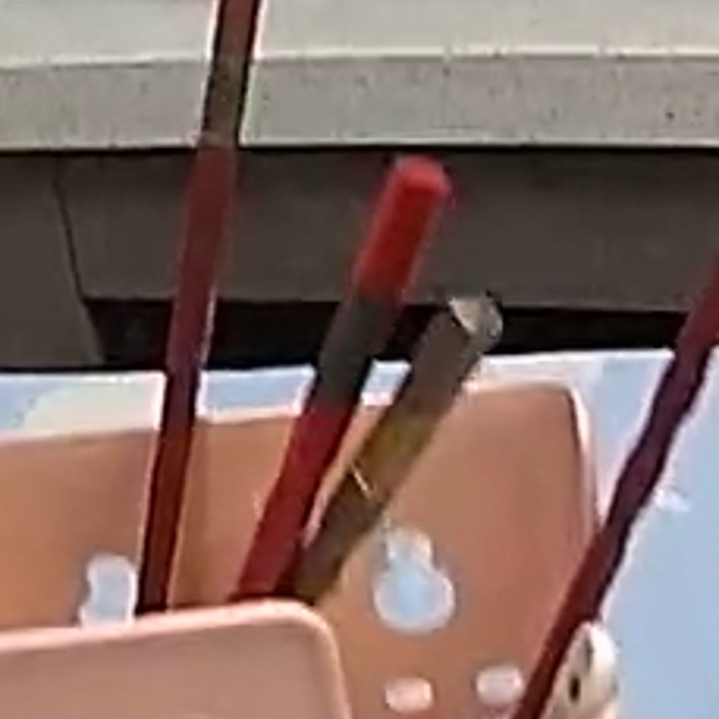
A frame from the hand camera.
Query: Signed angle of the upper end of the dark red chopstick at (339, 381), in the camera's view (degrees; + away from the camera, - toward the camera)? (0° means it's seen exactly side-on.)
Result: -32
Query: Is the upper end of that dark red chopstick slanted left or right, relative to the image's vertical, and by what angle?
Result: right by 22 degrees
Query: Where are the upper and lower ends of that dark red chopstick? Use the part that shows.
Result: (430, 159) and (248, 604)
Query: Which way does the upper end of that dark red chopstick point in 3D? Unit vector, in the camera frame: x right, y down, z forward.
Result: (0.33, -0.80, -0.51)
